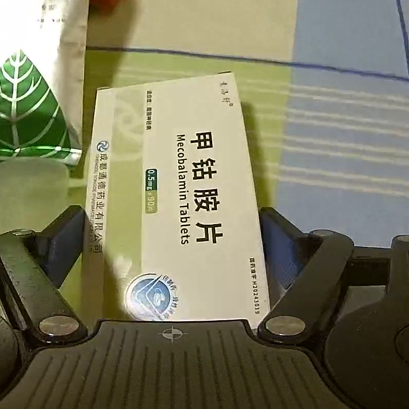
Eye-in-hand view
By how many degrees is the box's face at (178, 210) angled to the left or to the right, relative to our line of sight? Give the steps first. Normal (right, down, forward): (-0.03, -0.39, -0.92)
Result: left by 6°
